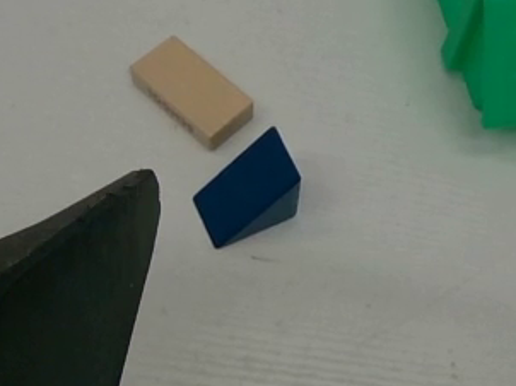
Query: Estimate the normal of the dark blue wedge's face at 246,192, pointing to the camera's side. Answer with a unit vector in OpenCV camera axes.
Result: x=-0.57, y=-0.02, z=-0.82
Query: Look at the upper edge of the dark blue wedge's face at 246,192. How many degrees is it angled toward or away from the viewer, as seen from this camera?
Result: 2° away from the viewer.
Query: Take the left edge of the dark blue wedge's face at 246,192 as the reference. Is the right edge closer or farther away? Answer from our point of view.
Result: Closer.
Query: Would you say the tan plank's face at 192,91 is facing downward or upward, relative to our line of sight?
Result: Upward.
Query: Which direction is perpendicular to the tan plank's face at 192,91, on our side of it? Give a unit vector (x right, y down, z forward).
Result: x=-0.01, y=-0.39, z=-0.92
